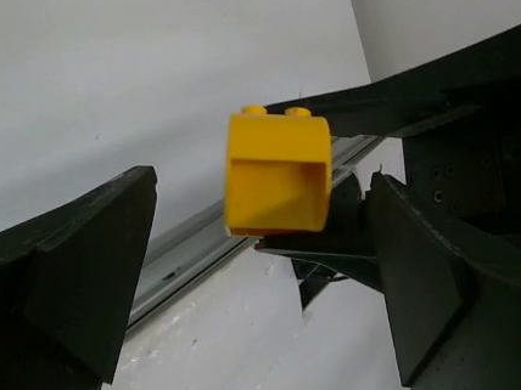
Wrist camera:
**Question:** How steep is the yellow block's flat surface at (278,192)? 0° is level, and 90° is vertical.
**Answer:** 52°

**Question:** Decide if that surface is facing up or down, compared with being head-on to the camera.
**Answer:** down

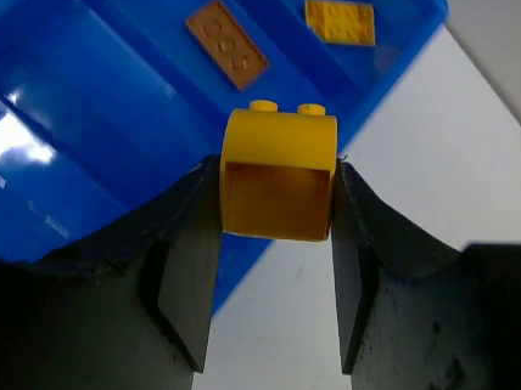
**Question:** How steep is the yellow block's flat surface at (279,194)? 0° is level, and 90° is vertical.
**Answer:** 33°

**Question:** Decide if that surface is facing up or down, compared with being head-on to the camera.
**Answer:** down

